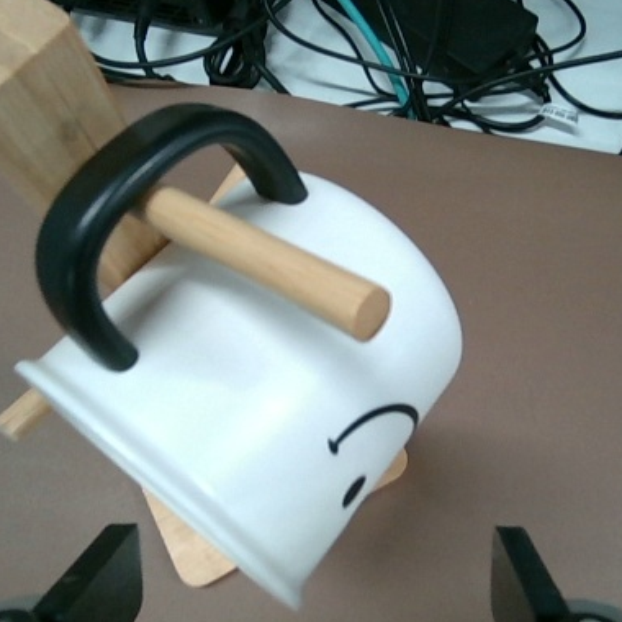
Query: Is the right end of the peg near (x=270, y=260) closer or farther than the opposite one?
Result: closer
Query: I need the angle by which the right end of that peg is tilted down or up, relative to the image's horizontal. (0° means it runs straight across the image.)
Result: down by 27 degrees
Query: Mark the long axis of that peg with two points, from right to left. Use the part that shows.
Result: (x=385, y=319) and (x=147, y=199)
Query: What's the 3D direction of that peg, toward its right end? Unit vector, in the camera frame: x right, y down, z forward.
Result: x=0.70, y=0.38, z=-0.60
